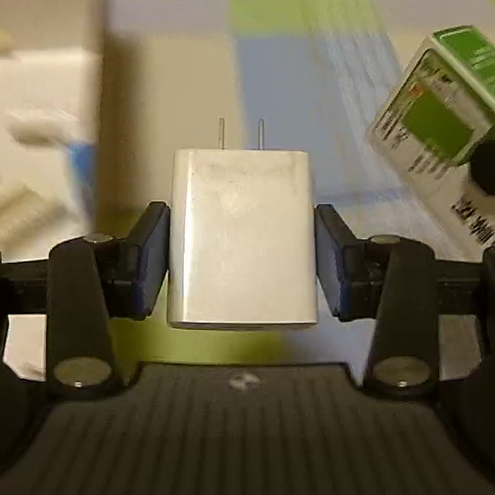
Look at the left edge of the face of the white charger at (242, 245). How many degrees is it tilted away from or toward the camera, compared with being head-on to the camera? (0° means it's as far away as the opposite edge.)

1 degree toward

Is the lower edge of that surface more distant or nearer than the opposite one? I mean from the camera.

Nearer

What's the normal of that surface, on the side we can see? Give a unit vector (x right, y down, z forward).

x=0.02, y=-0.25, z=-0.97

